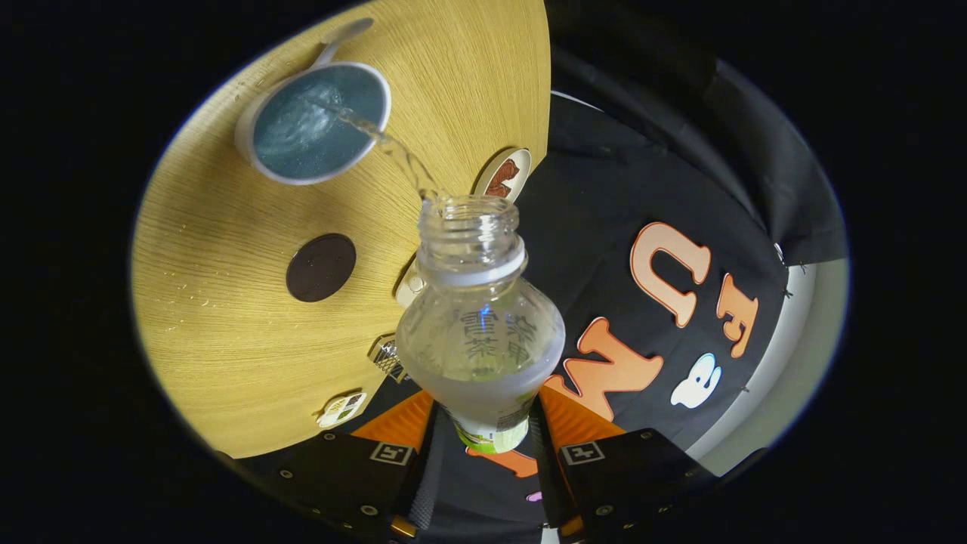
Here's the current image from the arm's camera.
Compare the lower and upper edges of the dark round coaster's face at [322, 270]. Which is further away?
The lower edge.
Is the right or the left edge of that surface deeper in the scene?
The right edge.
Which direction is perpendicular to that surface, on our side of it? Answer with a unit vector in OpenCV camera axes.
x=0.81, y=0.55, z=-0.21
